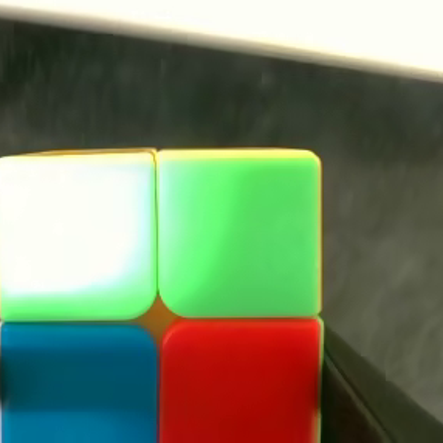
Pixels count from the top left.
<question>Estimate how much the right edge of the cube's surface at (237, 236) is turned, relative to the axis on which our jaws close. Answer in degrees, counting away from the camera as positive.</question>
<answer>-1</answer>
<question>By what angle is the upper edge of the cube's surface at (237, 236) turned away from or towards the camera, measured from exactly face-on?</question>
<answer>2° towards the camera</answer>
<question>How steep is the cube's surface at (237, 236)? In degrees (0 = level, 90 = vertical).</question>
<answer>13°</answer>
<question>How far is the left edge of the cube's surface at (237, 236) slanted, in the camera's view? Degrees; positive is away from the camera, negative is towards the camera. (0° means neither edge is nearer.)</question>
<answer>-8</answer>
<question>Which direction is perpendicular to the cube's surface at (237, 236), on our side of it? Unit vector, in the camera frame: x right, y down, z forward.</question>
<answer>(0.10, 0.01, -0.99)</answer>
